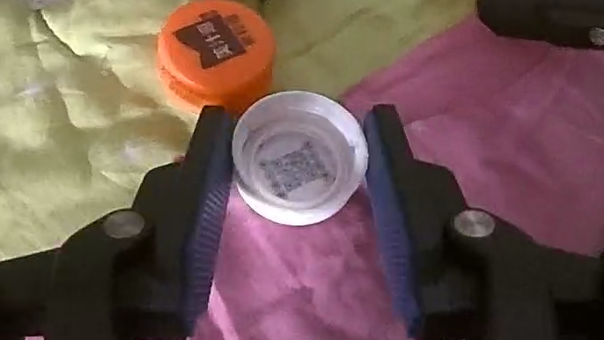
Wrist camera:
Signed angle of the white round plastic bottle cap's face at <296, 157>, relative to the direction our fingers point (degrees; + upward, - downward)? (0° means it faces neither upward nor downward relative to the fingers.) 36
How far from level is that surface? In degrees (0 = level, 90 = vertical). 22 degrees
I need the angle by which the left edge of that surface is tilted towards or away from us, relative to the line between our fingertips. Towards by 3 degrees
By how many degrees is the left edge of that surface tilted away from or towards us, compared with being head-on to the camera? Towards by 3 degrees
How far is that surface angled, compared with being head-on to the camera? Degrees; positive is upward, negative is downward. 3
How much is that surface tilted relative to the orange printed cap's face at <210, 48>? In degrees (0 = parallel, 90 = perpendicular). 22 degrees
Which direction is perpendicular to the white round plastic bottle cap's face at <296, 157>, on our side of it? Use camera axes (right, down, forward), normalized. (0.07, -0.02, -1.00)
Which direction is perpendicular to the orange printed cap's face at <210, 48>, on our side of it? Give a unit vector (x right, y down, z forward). (0.16, -0.39, -0.91)
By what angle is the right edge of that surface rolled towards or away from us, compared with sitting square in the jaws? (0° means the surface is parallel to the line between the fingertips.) Away by 9 degrees
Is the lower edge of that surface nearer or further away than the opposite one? Nearer
